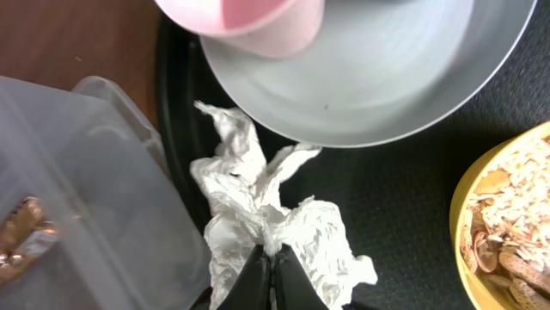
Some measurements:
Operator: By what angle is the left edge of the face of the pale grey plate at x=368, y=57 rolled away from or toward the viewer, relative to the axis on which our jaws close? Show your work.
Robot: Normal (right, down, forward): [-0.26, 0.06, -0.96]
Line between the fingertips: [1.00, 0.01, 0.00]
Result: Away by 15°
